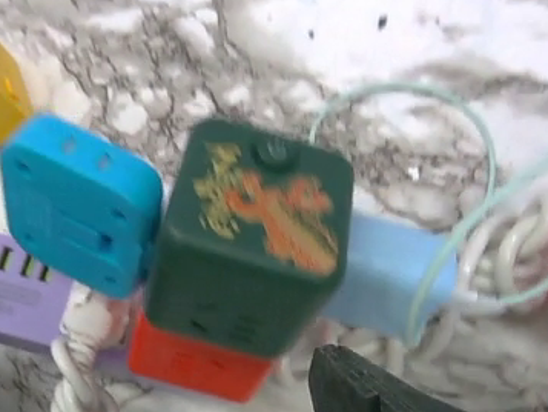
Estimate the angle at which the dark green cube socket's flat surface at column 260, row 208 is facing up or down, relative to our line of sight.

32 deg up

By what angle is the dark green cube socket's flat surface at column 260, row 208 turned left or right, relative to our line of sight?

11 deg right

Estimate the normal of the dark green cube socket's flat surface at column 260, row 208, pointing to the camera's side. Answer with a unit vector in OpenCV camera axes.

[0.18, -0.53, -0.83]

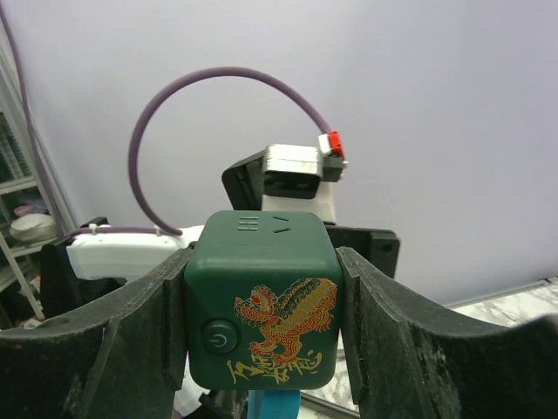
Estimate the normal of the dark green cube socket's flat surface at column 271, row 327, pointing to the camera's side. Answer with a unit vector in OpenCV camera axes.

[0.01, 0.21, -0.98]

